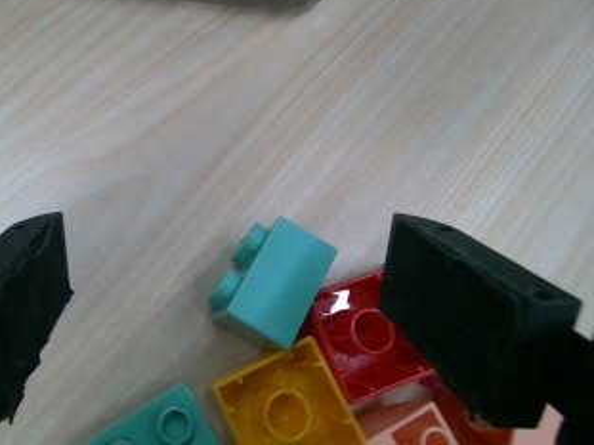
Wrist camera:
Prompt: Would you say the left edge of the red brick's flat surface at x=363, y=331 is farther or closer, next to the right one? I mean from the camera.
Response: closer

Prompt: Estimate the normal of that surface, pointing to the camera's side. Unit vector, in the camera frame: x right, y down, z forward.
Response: (0.36, -0.22, -0.91)

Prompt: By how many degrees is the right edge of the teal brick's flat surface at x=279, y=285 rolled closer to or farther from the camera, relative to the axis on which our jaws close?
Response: 4° farther from the camera

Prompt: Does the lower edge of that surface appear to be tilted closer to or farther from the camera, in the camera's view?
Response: closer to the camera

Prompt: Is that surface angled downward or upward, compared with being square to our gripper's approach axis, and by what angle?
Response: 35° upward

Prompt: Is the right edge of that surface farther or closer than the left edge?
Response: farther

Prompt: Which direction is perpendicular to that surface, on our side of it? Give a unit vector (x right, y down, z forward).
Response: (0.31, -0.28, -0.91)

